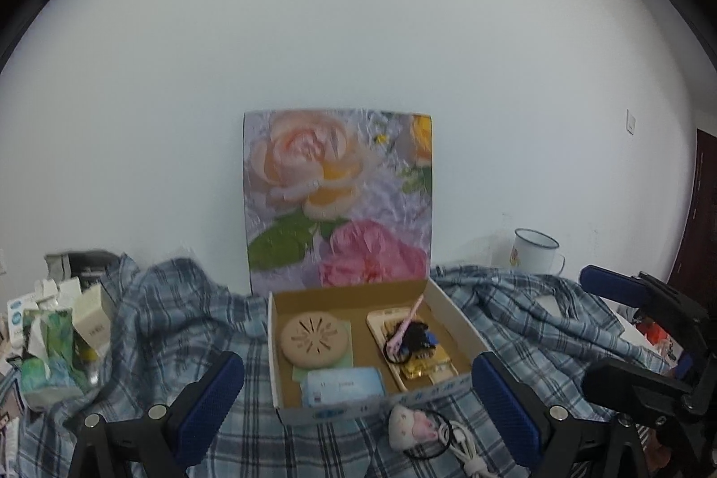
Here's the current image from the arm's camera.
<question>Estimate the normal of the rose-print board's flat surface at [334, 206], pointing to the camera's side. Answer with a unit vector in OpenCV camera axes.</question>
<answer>[0.20, 0.13, -0.97]</answer>
